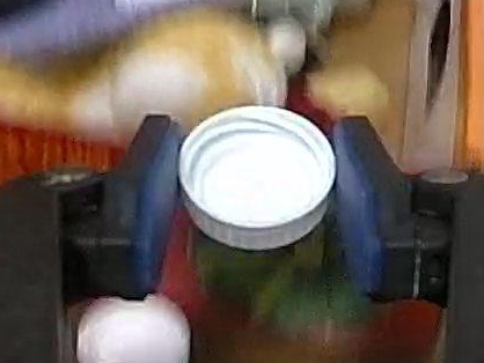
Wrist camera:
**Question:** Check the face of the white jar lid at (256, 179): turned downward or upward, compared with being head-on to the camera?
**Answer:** up

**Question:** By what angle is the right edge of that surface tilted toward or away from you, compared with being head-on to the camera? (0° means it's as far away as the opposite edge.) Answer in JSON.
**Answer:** {"direction": "toward", "degrees": 1}

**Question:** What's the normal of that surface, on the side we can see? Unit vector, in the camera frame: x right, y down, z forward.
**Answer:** [-0.03, -0.52, -0.85]

